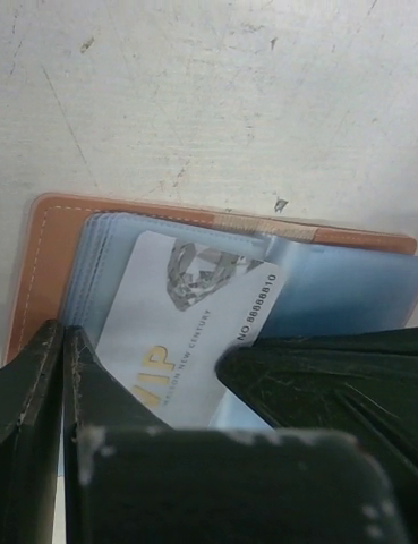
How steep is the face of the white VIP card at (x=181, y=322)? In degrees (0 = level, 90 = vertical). 8 deg
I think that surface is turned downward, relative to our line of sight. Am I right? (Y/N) Y
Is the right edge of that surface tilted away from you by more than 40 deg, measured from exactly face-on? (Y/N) N
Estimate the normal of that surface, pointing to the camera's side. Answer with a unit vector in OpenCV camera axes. x=0.44, y=0.42, z=-0.80
